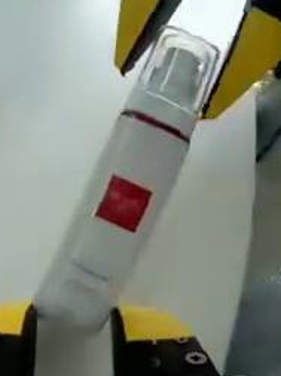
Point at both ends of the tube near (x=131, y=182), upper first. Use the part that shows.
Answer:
(x=194, y=35) and (x=59, y=325)
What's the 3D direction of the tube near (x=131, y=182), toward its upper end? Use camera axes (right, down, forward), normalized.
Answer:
(0.42, -0.91, 0.05)
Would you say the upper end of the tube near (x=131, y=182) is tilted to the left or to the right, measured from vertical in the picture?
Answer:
to the right
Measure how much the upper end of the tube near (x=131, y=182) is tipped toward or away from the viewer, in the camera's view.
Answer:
away from the viewer by 4°
